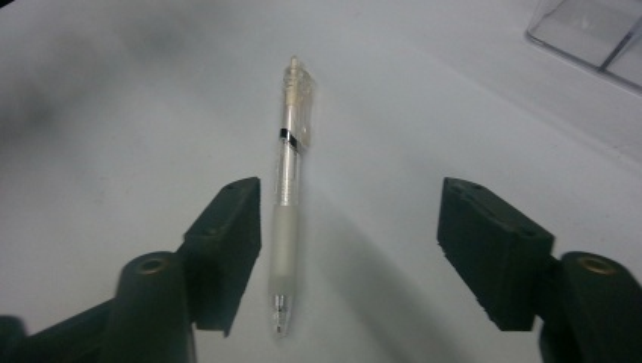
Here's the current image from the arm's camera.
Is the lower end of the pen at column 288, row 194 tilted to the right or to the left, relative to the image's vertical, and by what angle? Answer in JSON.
{"direction": "left", "degrees": 5}

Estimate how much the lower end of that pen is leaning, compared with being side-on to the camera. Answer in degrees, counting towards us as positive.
27

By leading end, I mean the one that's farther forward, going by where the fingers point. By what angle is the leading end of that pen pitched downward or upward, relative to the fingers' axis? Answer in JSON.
{"direction": "up", "degrees": 47}

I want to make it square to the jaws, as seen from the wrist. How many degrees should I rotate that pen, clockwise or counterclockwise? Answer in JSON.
{"turn": "CCW", "degrees": 3}

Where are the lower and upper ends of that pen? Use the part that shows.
column 276, row 338 and column 300, row 57

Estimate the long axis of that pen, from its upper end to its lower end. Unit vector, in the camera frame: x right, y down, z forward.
x=-0.03, y=0.90, z=-0.43

